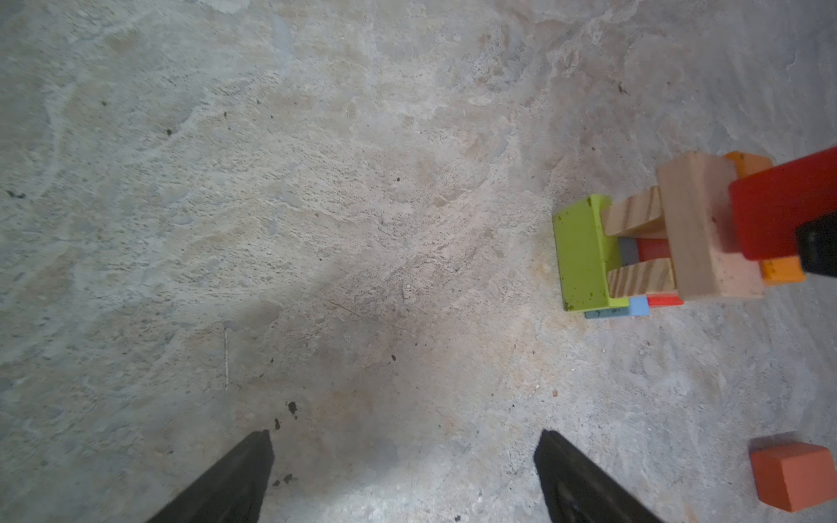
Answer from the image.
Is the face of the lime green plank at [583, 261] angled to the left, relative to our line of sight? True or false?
true
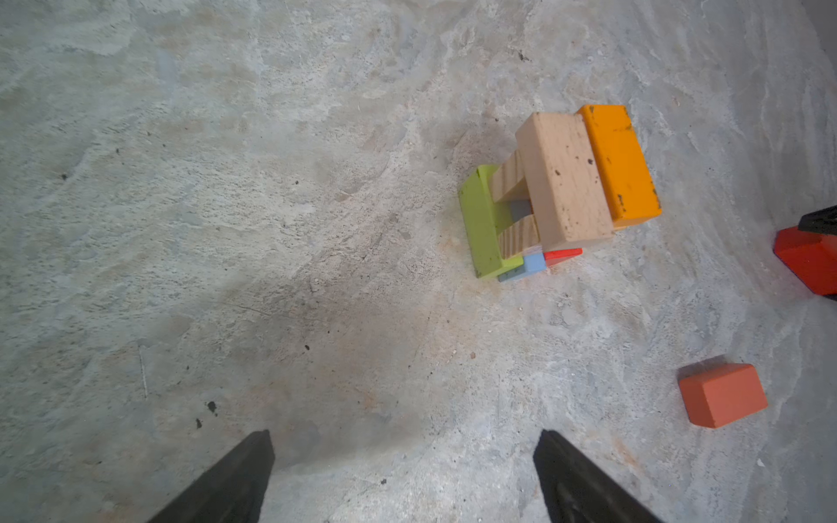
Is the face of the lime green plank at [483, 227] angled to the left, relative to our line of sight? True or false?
true
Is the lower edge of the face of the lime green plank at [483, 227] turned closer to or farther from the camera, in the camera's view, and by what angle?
6 degrees farther from the camera
